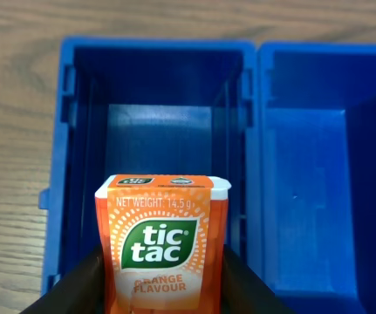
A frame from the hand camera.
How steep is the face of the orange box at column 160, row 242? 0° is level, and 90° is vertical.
20 degrees

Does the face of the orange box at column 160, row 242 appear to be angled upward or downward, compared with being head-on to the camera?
Down

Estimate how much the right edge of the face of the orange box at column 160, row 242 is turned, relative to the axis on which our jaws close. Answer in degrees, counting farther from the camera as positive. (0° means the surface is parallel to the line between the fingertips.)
3

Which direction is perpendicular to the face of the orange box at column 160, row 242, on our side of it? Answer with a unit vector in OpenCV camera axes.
x=0.09, y=0.18, z=-0.98

